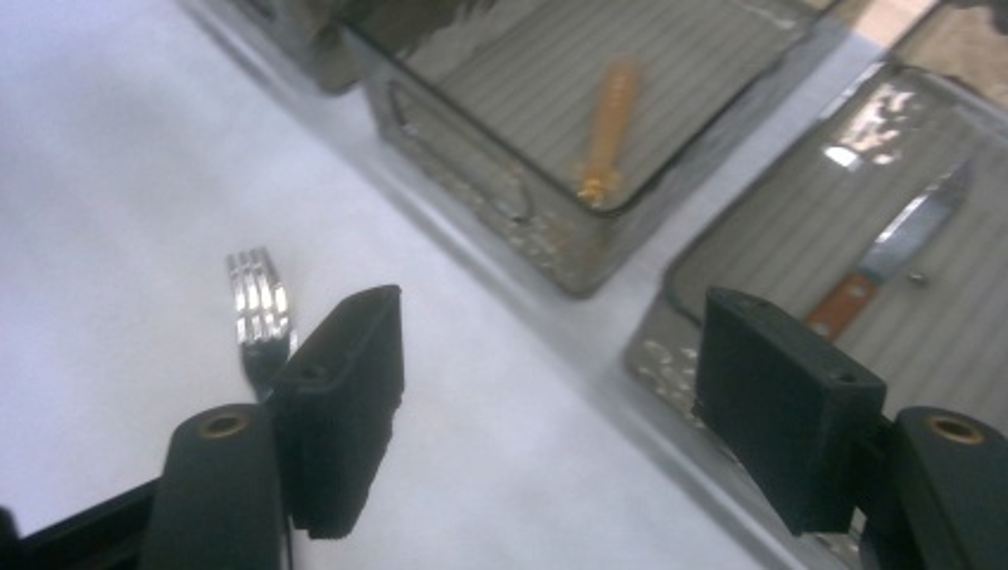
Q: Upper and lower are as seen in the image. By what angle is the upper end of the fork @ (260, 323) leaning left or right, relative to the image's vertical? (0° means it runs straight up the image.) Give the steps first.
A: Ends: upper (251, 248); lower (269, 399)
Result: 7° left
